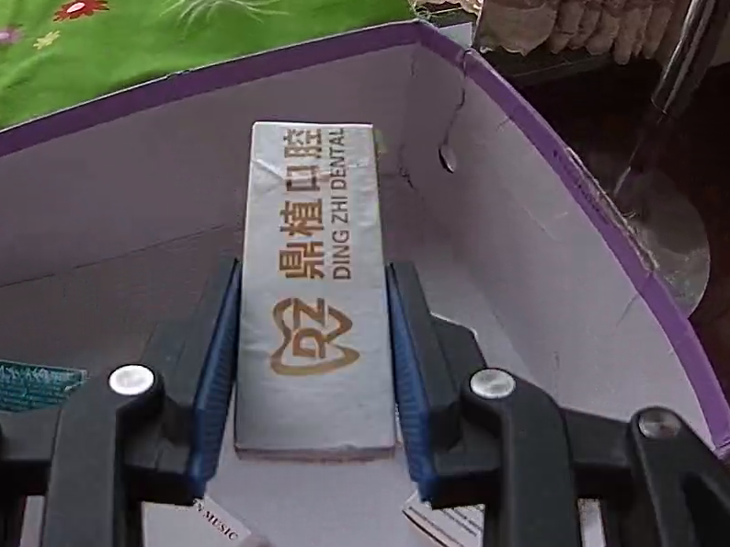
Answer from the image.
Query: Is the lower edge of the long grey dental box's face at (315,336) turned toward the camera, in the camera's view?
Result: Yes.
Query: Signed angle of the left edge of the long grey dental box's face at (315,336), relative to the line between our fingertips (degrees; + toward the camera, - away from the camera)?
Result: 1
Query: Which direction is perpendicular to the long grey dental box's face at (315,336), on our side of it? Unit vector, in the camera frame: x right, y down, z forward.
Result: (0.09, -0.49, -0.87)
